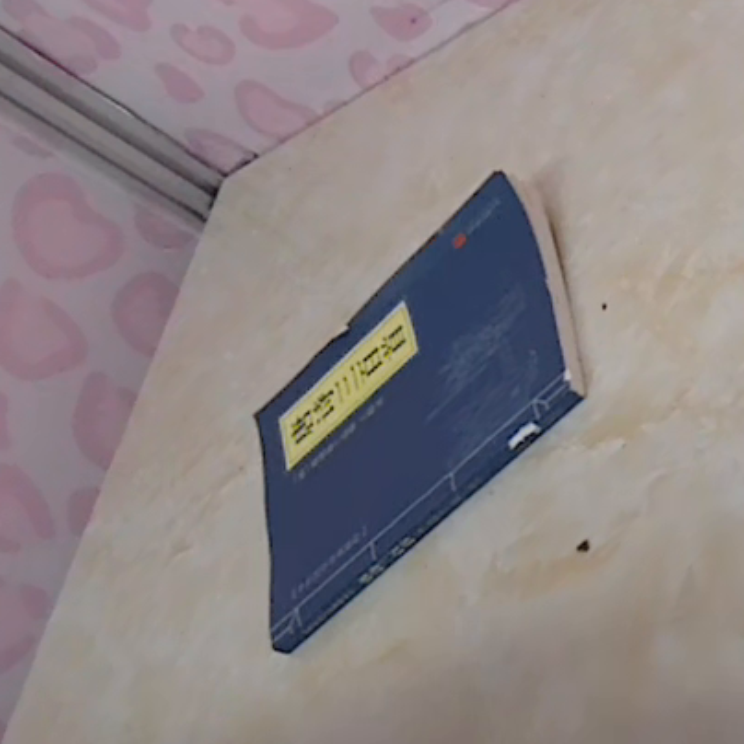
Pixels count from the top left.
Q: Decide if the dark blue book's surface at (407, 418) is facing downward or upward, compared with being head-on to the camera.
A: upward
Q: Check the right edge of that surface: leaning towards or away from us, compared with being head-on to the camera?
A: towards us
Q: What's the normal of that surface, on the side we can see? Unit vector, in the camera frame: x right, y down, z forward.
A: x=-0.77, y=-0.39, z=-0.50
